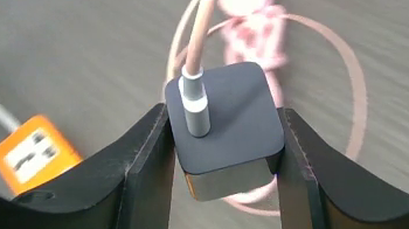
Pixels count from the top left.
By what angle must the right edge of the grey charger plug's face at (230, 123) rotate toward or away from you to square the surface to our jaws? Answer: Turn it 2° toward me
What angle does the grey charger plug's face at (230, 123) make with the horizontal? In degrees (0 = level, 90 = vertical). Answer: 13°
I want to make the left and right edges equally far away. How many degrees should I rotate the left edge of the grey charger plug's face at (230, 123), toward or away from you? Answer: Turn it 3° away from me
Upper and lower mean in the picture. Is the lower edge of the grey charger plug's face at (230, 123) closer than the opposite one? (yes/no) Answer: Yes
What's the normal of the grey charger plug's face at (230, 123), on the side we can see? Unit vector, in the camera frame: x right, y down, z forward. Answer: (-0.01, -0.49, -0.87)
